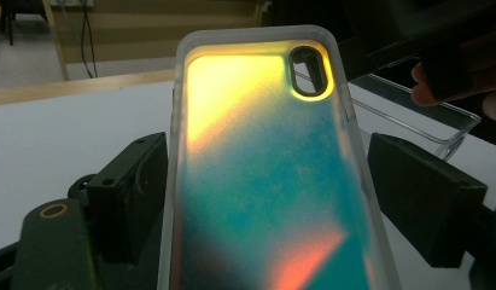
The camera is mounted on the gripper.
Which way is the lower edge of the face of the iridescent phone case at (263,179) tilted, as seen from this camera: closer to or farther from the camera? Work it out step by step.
Normal (right, down, forward): x=-0.01, y=-0.43, z=-0.90
Result: Closer to the camera.

